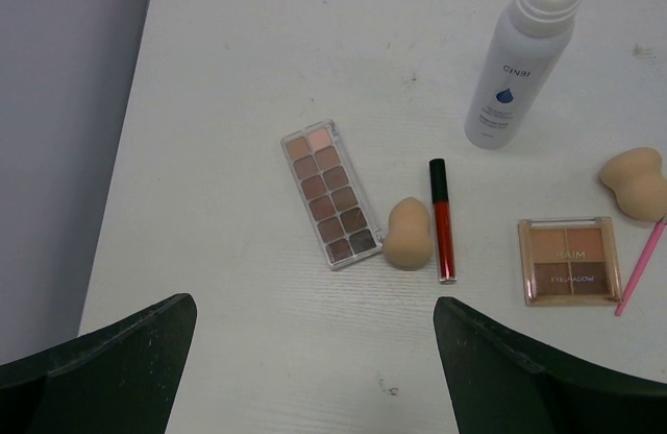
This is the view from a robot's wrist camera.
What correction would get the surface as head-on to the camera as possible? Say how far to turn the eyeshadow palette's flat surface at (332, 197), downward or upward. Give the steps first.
Normal (right, down, forward): x=-0.15, y=-0.31, z=-0.94
Result: turn it 21 deg downward
